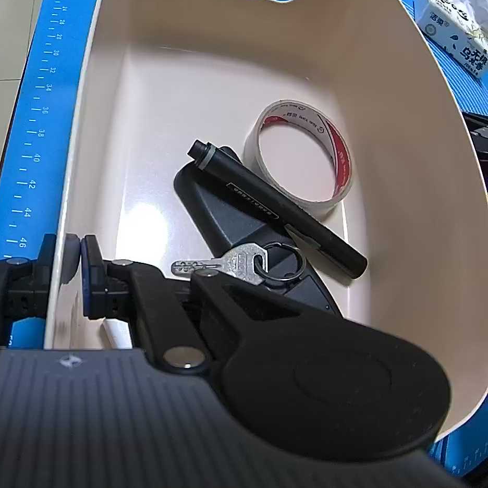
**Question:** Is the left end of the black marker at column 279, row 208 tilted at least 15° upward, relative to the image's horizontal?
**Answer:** Yep

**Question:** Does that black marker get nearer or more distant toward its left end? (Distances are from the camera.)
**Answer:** Nearer

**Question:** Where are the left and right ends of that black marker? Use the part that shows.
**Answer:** column 191, row 147 and column 364, row 271

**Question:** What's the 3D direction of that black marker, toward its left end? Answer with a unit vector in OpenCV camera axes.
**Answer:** [-0.80, -0.55, -0.23]

